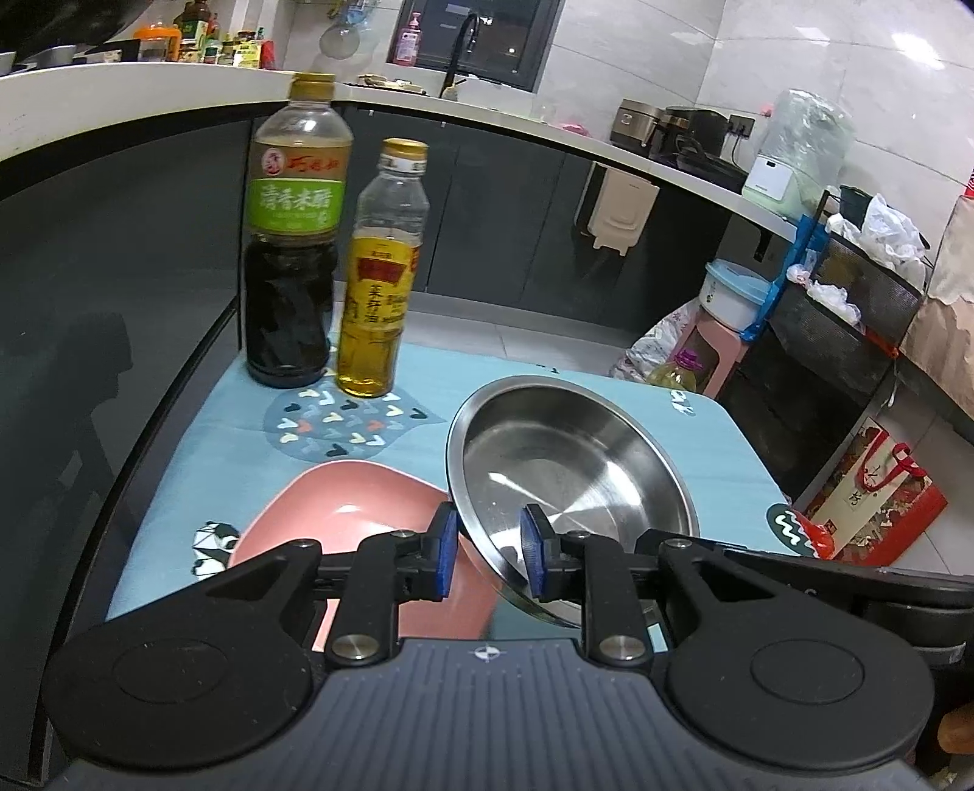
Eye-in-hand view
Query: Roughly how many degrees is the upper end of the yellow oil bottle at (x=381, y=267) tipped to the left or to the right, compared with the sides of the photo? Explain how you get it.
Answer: Ends: upper (x=407, y=139); lower (x=362, y=397)
Result: To the right by 10 degrees.
